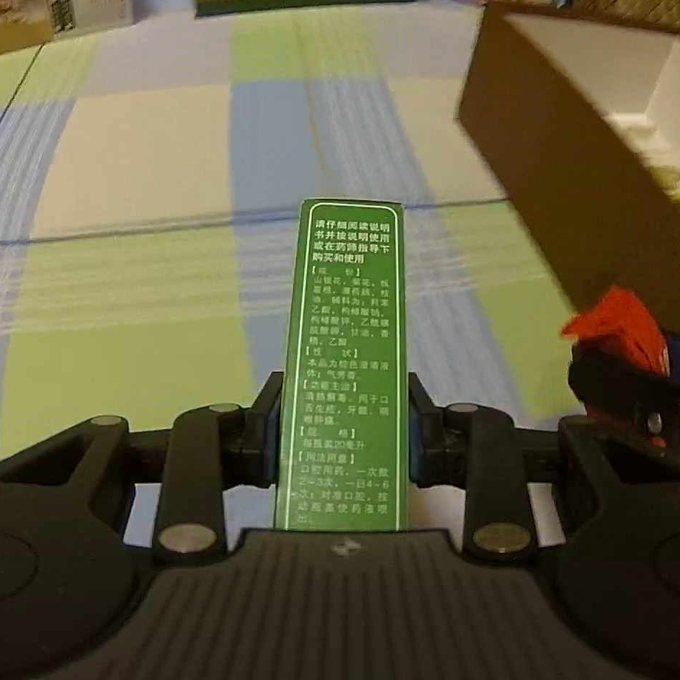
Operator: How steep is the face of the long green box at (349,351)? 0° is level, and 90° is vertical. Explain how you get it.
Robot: Normal (right, down, forward): [0.05, -0.38, -0.92]
Up: [0.10, -0.51, -0.85]
Result: 9 degrees
